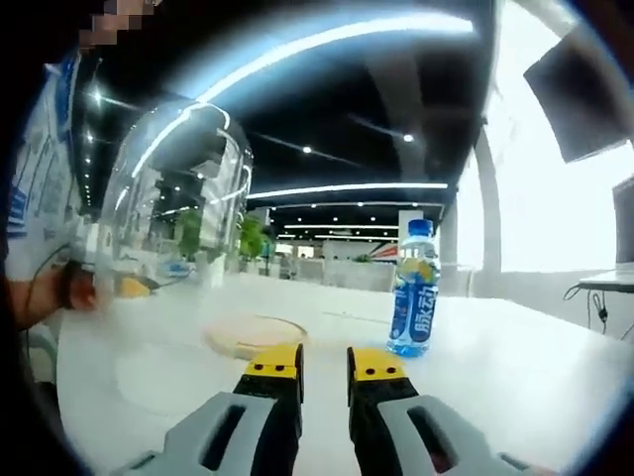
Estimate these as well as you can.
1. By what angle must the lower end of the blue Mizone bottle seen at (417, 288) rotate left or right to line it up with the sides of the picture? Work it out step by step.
Ends: lower (407, 356); upper (419, 219)
Result: Turn it right by 5 degrees
